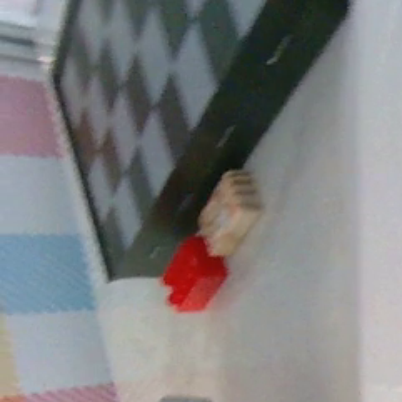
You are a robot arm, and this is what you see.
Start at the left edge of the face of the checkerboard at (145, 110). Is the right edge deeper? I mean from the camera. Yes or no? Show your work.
Normal (right, down, forward): x=-0.93, y=0.03, z=-0.37
Result: No
